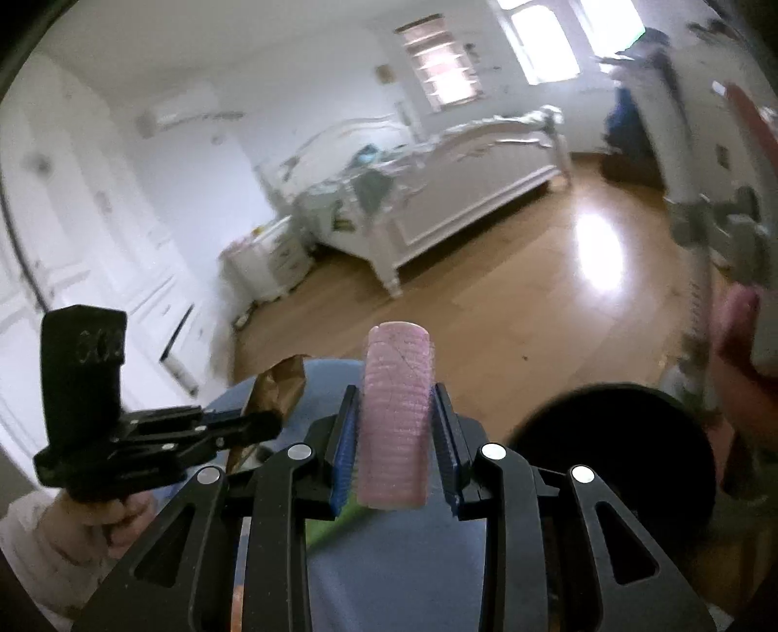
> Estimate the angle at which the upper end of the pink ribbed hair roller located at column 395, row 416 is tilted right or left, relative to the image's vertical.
2° right.
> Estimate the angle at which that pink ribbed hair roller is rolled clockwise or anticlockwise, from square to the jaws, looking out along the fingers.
2° clockwise.
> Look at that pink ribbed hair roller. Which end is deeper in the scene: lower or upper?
Upper.
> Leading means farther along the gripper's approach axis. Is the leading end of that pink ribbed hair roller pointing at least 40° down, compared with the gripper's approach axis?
No.
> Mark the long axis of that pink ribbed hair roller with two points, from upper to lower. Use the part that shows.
column 397, row 322 and column 392, row 509
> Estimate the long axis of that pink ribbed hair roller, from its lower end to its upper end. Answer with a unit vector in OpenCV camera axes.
[0.03, -0.89, 0.46]
